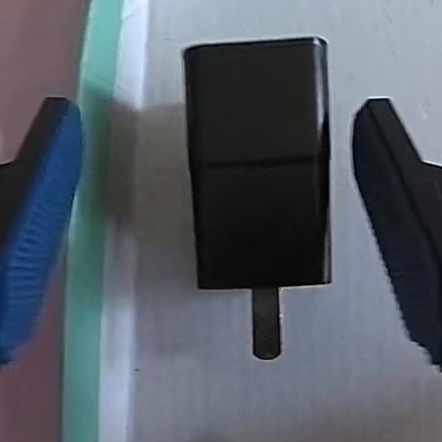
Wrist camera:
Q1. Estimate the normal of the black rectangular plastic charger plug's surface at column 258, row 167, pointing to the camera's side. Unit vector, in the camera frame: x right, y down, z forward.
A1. [-0.11, -0.01, -0.99]

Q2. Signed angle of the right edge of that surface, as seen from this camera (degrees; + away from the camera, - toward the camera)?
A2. -3

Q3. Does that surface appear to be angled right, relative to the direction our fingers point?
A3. nope

